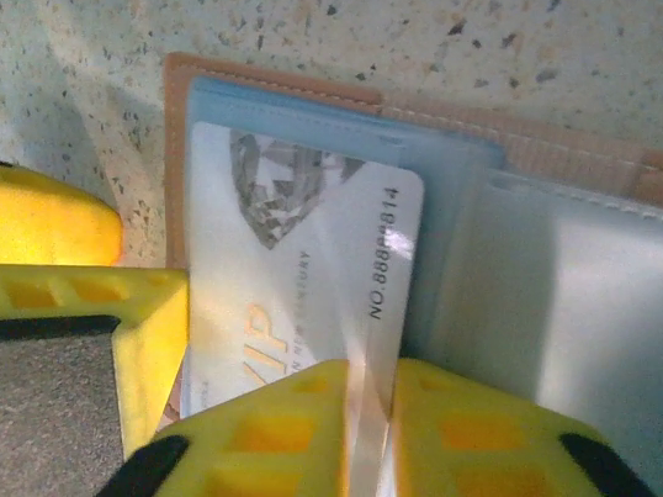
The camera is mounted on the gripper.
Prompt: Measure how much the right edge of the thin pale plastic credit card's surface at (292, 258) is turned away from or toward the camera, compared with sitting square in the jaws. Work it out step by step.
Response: Normal (right, down, forward): (-0.52, 0.28, -0.81)
Line between the fingertips: (1.00, -0.01, -0.08)
Result: 27° toward.

